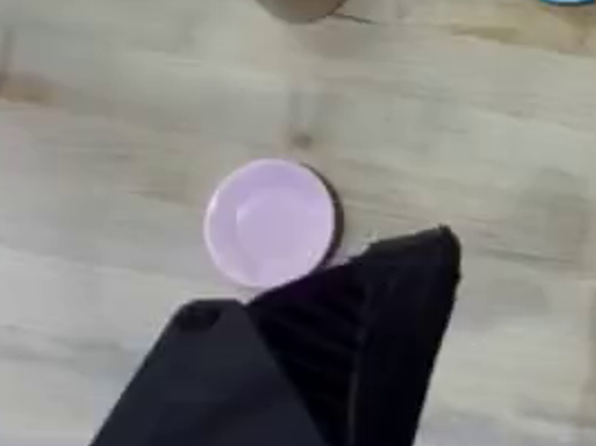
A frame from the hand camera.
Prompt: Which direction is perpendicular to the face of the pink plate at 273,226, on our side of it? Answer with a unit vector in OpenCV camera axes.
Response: (-0.48, -0.17, -0.86)

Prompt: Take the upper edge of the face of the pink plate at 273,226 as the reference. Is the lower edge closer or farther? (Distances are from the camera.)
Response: closer

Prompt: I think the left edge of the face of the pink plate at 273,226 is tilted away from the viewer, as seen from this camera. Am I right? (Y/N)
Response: Y

